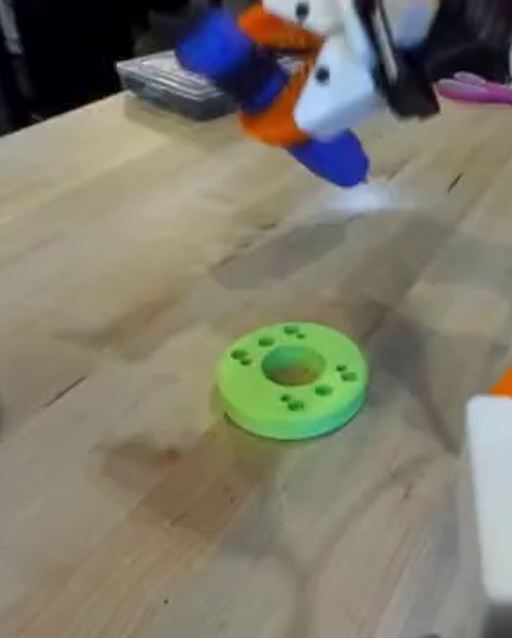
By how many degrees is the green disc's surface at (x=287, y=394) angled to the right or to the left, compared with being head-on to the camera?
left by 4 degrees
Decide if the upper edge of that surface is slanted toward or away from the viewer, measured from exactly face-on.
away
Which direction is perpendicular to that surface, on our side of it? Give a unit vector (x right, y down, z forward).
[-0.07, -0.79, -0.61]
